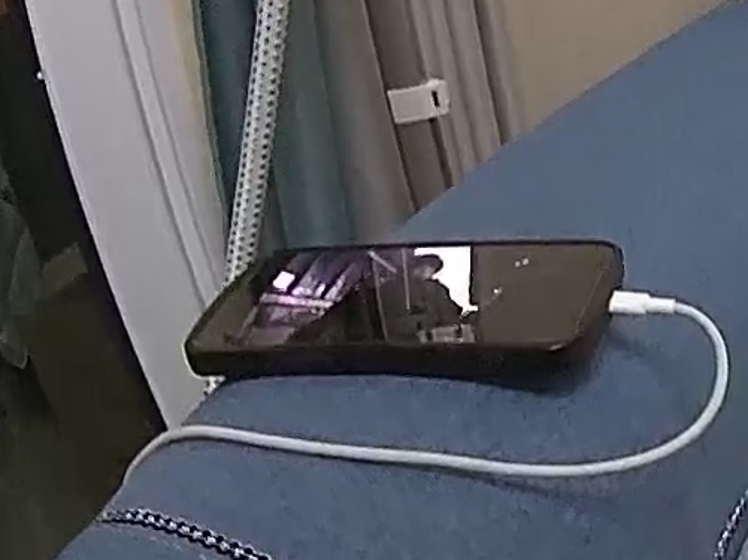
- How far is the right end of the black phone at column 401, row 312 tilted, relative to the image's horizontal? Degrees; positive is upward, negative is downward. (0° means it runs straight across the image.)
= 2
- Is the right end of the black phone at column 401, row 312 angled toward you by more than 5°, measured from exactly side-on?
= yep
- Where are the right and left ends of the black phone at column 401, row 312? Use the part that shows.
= column 622, row 307 and column 184, row 325
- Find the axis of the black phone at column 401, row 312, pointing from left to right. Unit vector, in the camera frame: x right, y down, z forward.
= [0.92, -0.02, -0.39]
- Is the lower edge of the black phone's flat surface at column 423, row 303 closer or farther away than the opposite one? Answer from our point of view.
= closer
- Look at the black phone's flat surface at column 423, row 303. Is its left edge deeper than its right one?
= yep
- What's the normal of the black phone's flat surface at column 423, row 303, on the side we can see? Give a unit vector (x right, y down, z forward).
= [-0.22, -0.86, -0.45]
